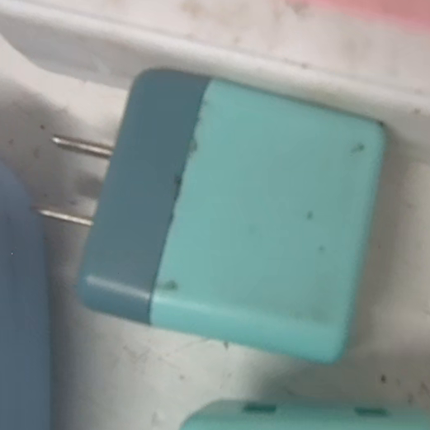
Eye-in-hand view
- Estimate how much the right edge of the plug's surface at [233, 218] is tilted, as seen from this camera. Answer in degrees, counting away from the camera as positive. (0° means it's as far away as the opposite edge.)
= -7
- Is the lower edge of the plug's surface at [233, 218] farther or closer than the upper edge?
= Closer
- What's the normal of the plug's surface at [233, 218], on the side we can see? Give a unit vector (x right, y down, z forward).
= (-0.15, -0.21, -0.97)
